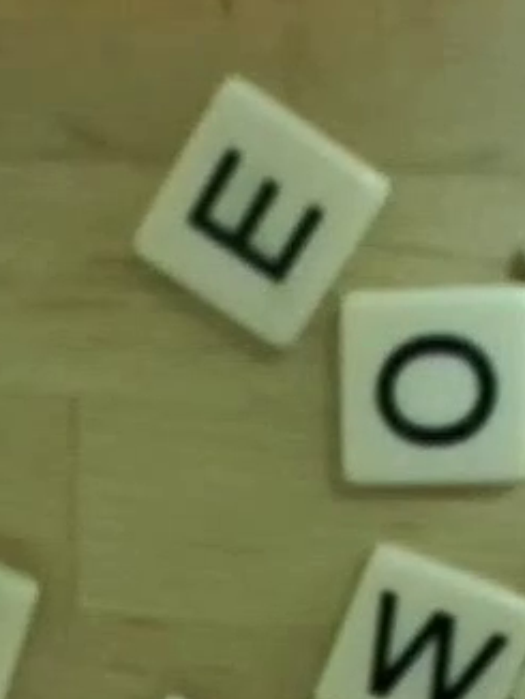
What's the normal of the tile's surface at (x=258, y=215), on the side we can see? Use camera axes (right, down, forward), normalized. [-0.13, 0.09, -0.99]
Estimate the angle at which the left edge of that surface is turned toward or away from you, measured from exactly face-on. 7° away
